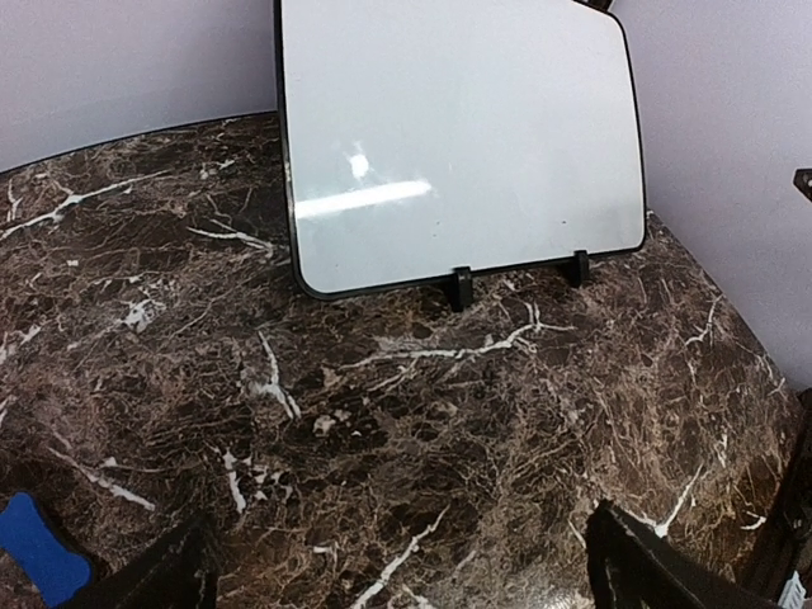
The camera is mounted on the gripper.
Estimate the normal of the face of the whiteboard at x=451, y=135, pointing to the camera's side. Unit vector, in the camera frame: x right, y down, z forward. (0.44, 0.15, -0.89)
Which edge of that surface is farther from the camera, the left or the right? the right edge
